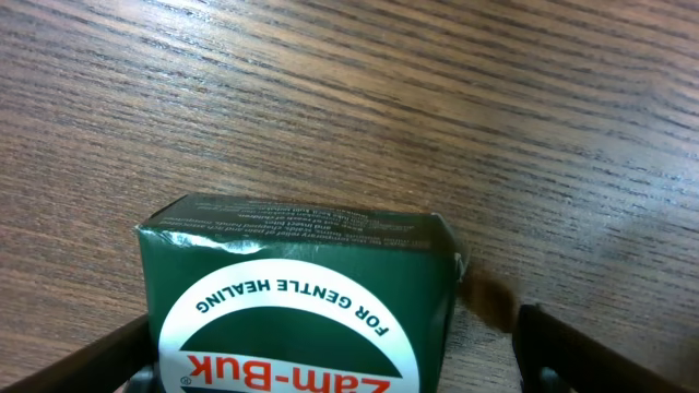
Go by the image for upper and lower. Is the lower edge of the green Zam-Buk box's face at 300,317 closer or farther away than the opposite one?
farther away
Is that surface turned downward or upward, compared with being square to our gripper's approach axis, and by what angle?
14 degrees upward
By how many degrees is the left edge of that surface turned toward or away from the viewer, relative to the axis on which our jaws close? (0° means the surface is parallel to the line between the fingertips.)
2 degrees away from the viewer
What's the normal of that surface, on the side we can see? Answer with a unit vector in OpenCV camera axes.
x=-0.04, y=0.21, z=-0.98
